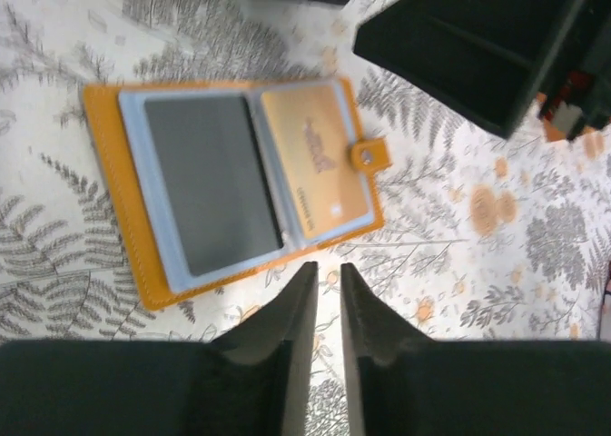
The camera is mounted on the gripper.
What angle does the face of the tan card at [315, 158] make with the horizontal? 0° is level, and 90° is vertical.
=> 0 deg
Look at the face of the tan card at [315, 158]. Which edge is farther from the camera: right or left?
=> The right edge
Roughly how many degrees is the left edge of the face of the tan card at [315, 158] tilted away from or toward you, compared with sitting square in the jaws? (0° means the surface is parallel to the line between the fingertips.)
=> Toward me by 37 deg
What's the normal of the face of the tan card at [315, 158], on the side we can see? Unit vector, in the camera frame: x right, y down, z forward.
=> x=0.54, y=-0.09, z=-0.83
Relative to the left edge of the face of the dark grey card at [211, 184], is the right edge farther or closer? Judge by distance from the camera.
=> Farther
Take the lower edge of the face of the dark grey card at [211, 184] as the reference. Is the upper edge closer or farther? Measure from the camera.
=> Farther
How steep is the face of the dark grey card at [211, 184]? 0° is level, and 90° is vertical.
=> 0 deg
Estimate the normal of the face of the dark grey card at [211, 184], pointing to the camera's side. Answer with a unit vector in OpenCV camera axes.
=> x=0.54, y=-0.10, z=-0.84
